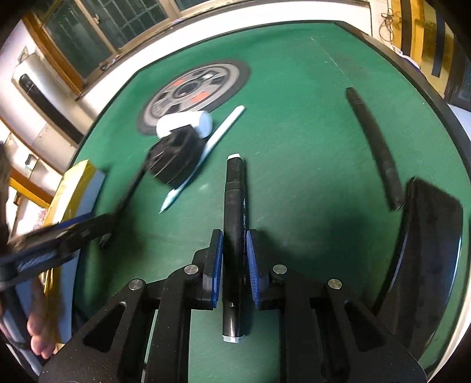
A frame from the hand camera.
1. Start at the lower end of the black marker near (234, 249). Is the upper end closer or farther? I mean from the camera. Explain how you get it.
Ends: upper (236, 153); lower (231, 342)
Axis, lower to upper (right, down, forward): (0.02, -0.86, 0.50)
Result: Farther.
